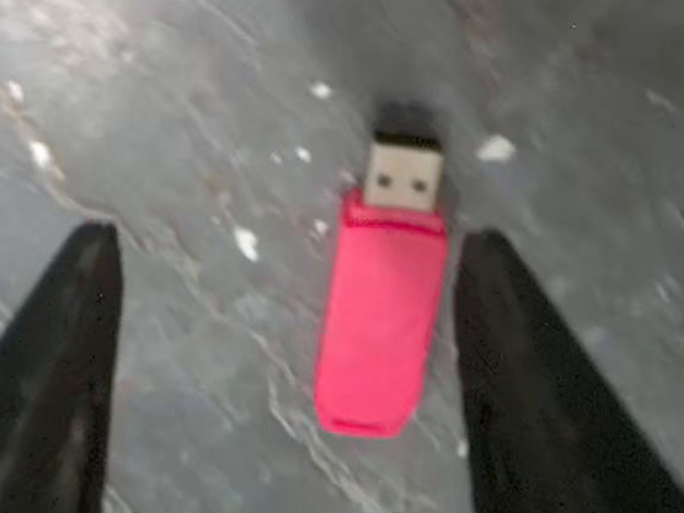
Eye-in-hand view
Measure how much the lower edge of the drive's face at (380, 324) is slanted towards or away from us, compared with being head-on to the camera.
44° away from us.
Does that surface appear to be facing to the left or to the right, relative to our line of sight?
To the right.
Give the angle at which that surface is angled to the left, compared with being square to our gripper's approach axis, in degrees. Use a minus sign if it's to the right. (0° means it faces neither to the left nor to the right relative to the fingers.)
-2
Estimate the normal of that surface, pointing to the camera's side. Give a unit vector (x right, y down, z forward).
(0.08, 0.65, -0.75)
